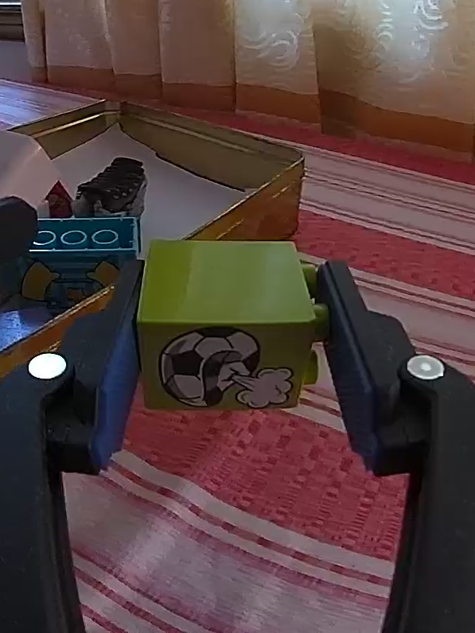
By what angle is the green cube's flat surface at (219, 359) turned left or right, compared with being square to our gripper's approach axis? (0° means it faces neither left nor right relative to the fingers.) 3 deg right.
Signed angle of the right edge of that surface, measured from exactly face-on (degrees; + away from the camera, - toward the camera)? 3
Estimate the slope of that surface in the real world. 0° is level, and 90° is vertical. 82 deg.
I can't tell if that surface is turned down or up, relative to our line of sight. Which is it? Down.
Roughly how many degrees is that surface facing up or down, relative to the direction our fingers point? 0 deg.
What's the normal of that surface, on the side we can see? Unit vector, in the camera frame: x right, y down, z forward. (0.07, 0.57, -0.82)
